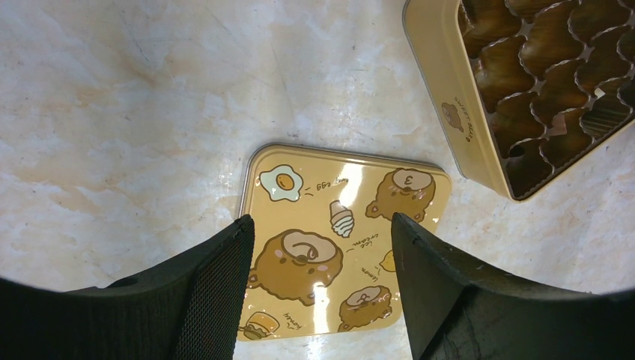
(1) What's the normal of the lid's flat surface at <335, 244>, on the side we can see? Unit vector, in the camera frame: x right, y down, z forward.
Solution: (0.28, 0.37, -0.88)
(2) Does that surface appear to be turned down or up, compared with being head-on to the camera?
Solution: Down
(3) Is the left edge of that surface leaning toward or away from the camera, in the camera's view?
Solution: Toward
